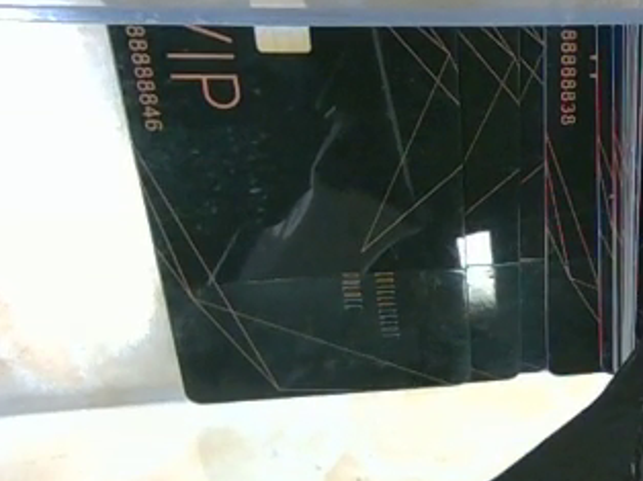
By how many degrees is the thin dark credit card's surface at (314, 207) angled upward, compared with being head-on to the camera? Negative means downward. -26
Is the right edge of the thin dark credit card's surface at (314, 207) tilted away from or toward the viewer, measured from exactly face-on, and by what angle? 11° toward
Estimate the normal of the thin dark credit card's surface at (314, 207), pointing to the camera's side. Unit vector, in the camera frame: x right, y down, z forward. [-0.16, 0.46, -0.87]
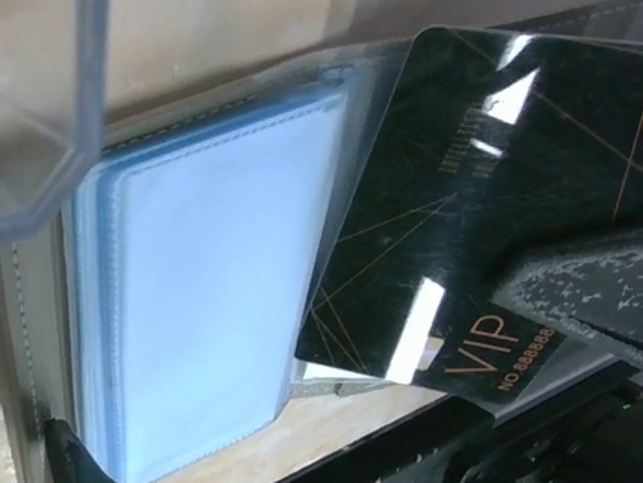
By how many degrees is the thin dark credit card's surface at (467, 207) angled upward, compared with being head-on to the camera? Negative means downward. -26
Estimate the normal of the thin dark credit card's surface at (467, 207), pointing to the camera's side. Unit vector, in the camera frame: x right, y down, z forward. [0.06, 0.46, -0.89]
